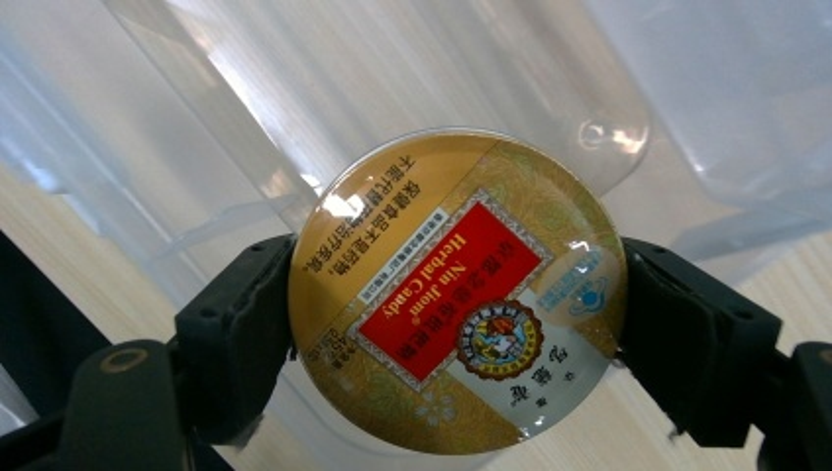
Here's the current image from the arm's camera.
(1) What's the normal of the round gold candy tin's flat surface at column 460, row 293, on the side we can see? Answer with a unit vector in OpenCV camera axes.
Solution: (-0.01, 0.14, -0.99)
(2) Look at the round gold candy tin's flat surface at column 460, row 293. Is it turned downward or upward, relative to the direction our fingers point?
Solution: upward
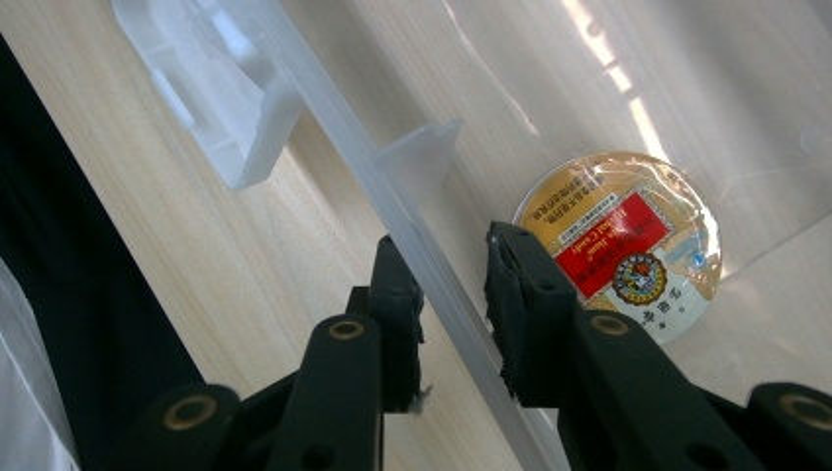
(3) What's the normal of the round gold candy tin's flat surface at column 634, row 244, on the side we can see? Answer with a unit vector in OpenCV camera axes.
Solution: (-0.04, 0.02, -1.00)
